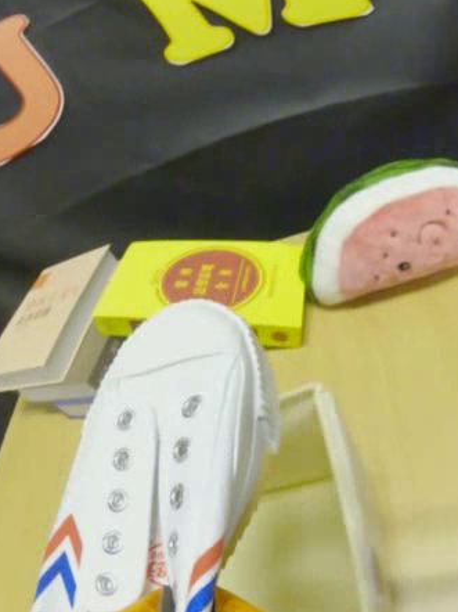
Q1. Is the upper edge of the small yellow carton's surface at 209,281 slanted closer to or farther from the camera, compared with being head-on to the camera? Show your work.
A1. Normal (right, down, forward): [-0.13, -0.66, -0.74]
Result: Farther

